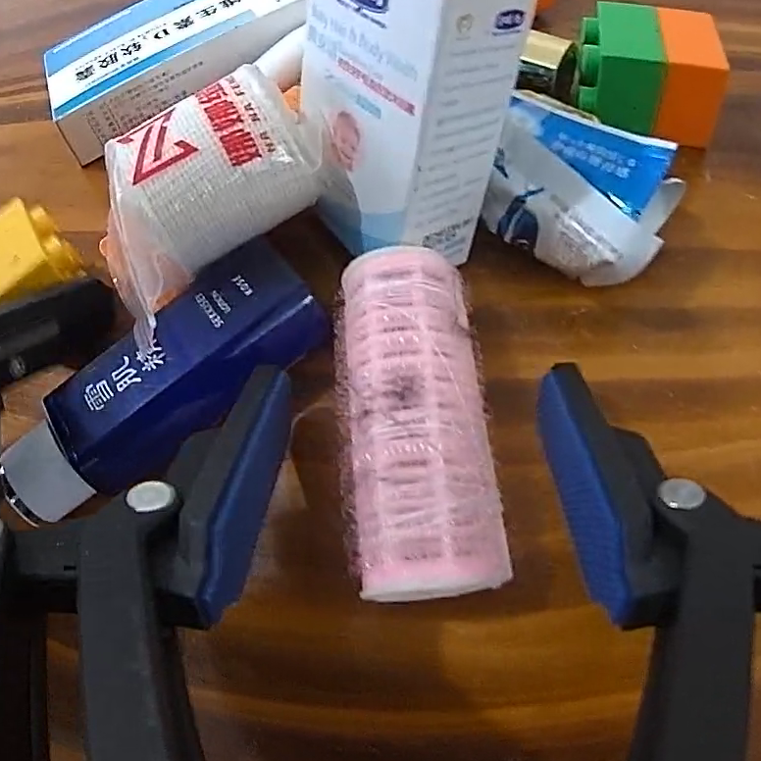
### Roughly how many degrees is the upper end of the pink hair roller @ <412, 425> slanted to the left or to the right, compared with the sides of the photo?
left by 6 degrees

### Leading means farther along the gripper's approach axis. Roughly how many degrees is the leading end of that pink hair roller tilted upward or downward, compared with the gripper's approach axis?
up by 37 degrees

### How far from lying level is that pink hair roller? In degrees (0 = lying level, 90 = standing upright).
2 degrees

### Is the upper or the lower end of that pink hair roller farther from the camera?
upper

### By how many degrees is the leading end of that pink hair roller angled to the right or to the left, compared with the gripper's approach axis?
left by 7 degrees

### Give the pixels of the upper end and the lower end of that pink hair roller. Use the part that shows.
<393, 247> and <431, 600>

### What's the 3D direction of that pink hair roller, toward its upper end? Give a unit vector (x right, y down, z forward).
(-0.07, -0.91, 0.41)

